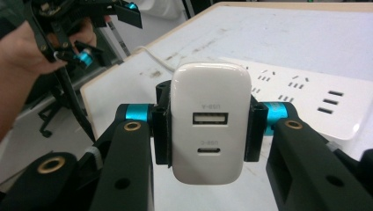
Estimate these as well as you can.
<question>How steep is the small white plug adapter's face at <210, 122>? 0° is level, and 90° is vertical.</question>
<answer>64 degrees</answer>
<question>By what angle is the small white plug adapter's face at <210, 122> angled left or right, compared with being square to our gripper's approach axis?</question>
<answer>Left by 2 degrees</answer>
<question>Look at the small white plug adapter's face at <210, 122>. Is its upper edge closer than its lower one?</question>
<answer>Yes</answer>
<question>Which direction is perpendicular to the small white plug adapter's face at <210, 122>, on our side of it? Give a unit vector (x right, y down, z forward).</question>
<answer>(-0.03, 0.25, -0.97)</answer>
